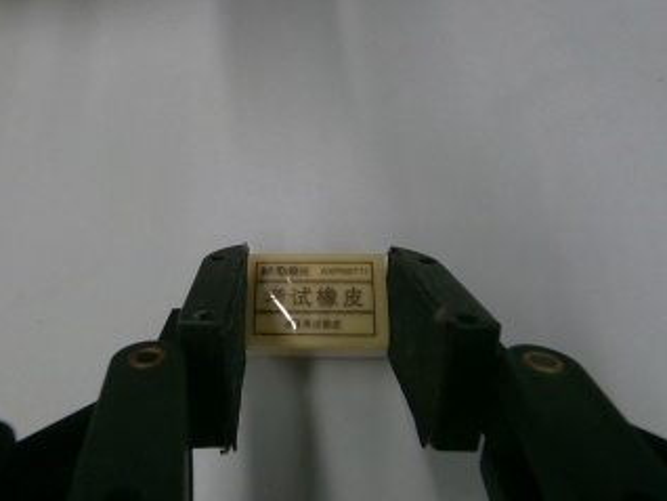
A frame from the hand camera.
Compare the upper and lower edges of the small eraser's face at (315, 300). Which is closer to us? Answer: Lower
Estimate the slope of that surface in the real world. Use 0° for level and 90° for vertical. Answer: 2°
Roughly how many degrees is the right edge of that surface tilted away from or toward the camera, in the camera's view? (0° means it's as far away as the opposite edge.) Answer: 0°
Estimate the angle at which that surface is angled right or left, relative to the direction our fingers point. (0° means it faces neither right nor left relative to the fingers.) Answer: 7° left
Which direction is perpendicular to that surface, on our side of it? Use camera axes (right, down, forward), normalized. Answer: (0.04, -0.38, -0.92)
